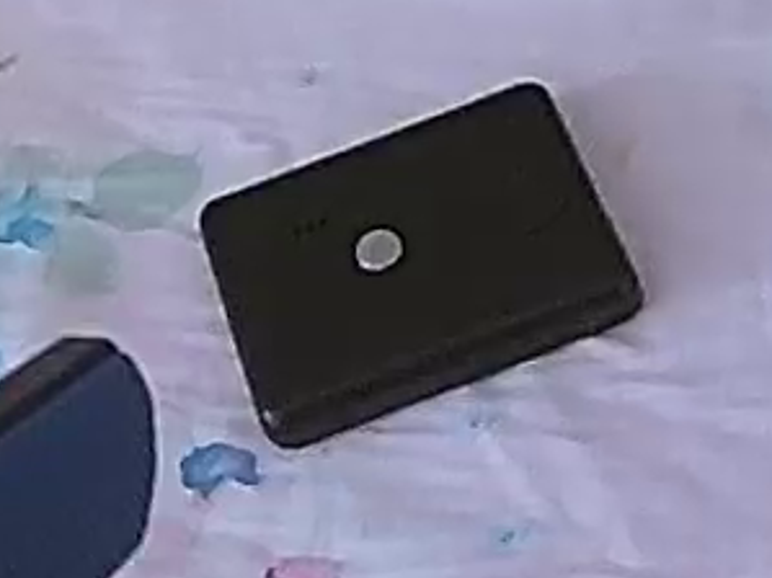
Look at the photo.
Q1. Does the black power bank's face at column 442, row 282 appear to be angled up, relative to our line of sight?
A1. Yes.

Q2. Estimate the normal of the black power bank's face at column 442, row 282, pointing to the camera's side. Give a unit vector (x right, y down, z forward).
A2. [-0.20, -0.51, -0.83]

